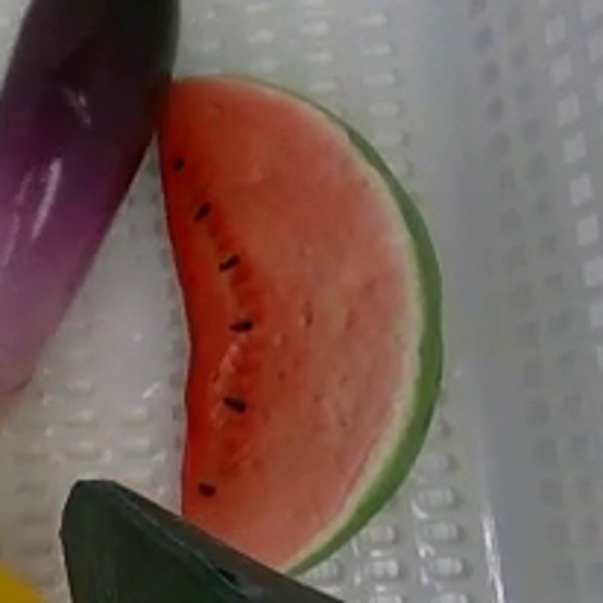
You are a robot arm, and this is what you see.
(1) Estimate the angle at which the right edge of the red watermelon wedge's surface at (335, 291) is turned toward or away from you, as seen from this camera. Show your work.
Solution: Normal (right, down, forward): [-0.20, -0.15, -0.97]
Result: Toward by 10°
